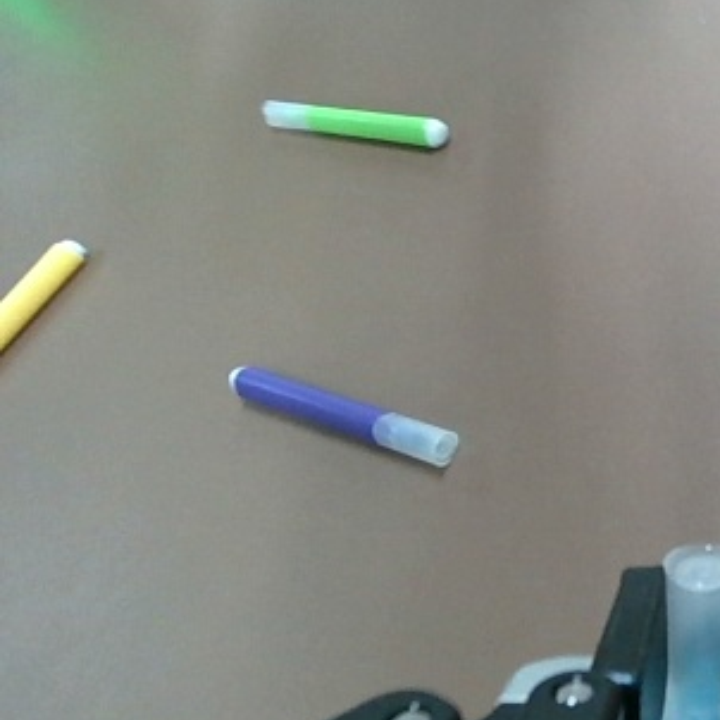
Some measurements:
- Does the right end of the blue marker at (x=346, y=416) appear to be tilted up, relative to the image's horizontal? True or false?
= false
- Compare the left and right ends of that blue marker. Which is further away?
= left
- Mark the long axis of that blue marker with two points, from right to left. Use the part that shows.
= (x=455, y=452) and (x=229, y=376)
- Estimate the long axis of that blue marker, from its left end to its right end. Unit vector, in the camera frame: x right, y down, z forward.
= (0.68, 0.23, -0.69)
